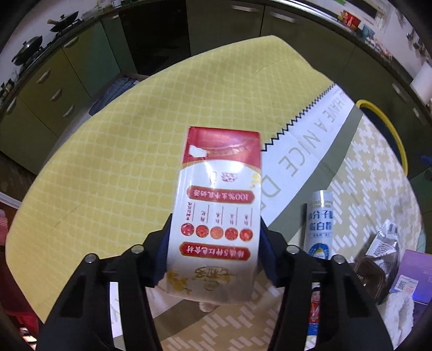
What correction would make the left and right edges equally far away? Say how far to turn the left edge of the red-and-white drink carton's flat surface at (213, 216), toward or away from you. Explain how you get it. Normal (right, down, forward): x=0.02, y=-0.33, z=-0.95
Result: 0 degrees
